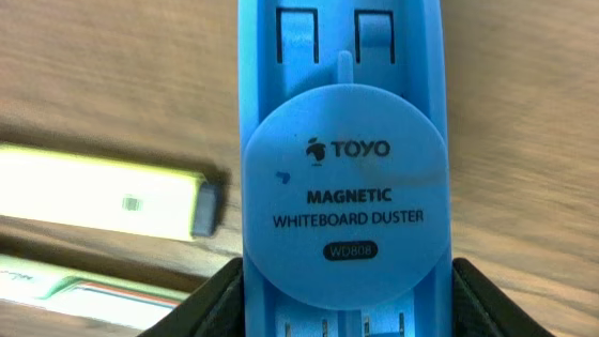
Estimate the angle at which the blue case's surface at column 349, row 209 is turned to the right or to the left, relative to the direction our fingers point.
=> right by 6°
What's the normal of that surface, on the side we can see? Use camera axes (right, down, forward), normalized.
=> (-0.03, 0.01, -1.00)
